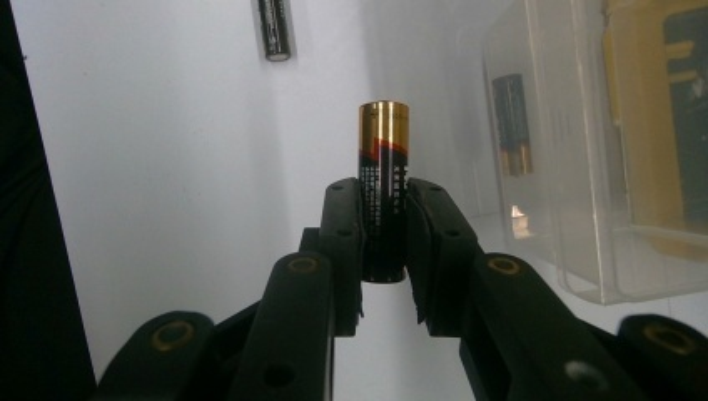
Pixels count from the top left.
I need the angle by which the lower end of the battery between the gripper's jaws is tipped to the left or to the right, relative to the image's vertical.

1 degree to the left

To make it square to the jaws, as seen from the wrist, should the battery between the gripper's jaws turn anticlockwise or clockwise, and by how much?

0 degrees

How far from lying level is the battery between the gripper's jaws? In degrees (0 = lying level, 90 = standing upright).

2 degrees

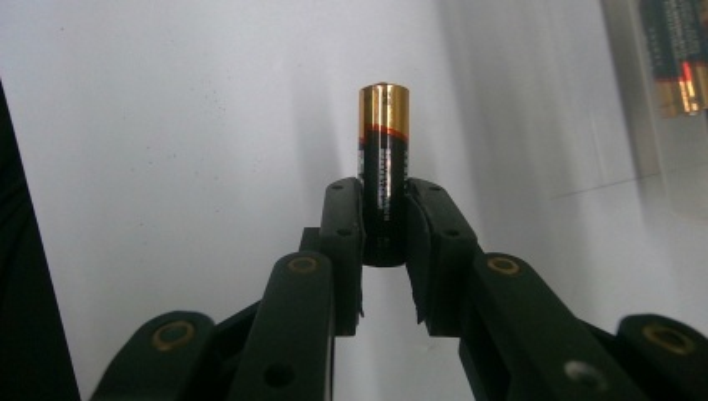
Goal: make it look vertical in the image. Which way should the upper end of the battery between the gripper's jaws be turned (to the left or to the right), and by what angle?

0 degrees

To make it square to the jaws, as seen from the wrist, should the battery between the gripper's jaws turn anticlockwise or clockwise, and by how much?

turn it 2 degrees clockwise

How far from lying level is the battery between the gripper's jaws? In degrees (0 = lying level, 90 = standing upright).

8 degrees

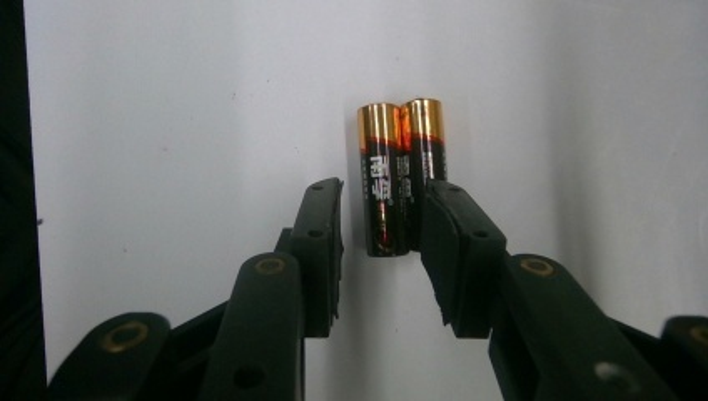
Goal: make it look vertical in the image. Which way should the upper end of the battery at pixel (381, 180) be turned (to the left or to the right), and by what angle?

turn it 4 degrees to the right

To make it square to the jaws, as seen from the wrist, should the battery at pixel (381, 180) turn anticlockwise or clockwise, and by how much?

turn it 4 degrees clockwise

